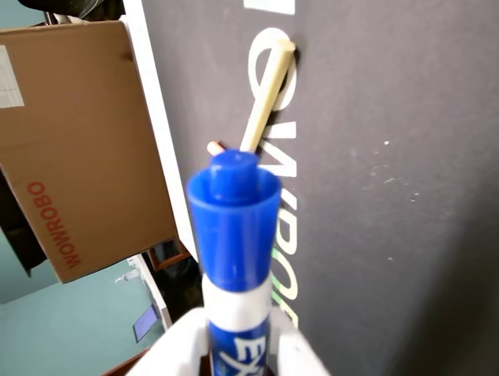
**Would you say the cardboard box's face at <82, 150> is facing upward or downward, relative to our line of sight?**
down

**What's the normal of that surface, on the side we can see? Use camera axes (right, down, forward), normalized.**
x=0.56, y=0.29, z=-0.78

